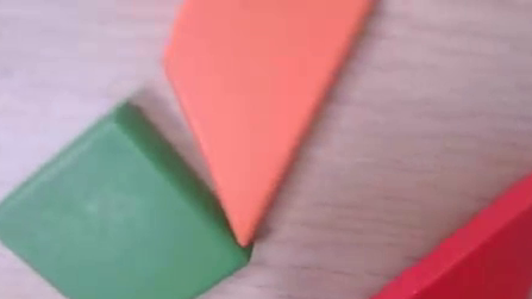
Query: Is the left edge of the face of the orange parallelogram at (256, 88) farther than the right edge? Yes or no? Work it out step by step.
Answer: Normal (right, down, forward): [-0.16, 0.26, -0.95]
Result: yes
